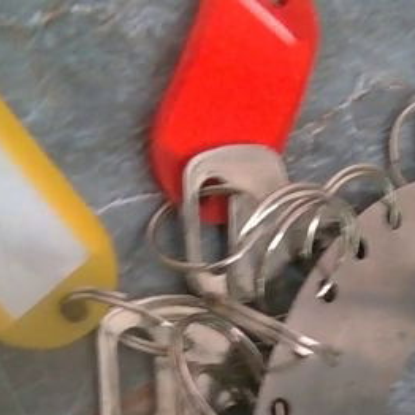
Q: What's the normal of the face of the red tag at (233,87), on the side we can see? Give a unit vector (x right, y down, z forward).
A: [0.51, -0.19, -0.84]
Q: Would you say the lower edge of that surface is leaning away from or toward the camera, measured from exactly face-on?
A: toward the camera
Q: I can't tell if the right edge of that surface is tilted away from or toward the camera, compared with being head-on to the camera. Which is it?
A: away from the camera
